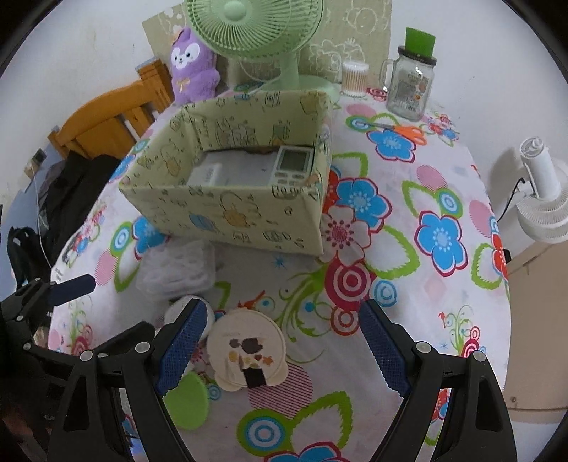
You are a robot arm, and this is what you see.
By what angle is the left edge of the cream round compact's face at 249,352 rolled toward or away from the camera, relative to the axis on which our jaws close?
6° away
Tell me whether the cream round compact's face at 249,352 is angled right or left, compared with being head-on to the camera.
Left
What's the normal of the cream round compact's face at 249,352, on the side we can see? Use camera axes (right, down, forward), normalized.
(-0.10, -0.49, -0.87)
